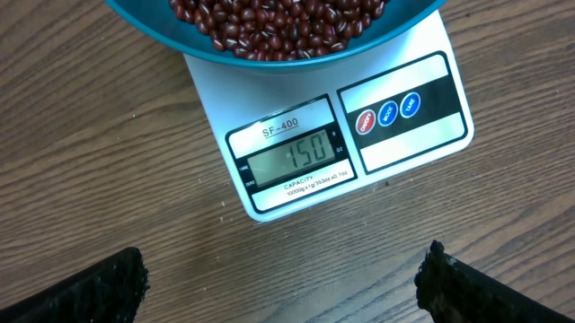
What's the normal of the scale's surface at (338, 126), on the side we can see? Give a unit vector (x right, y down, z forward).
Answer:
x=-0.01, y=0.13, z=-0.99
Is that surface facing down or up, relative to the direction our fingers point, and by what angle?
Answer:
19° up.
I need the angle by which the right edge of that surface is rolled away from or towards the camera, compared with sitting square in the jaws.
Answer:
0°.
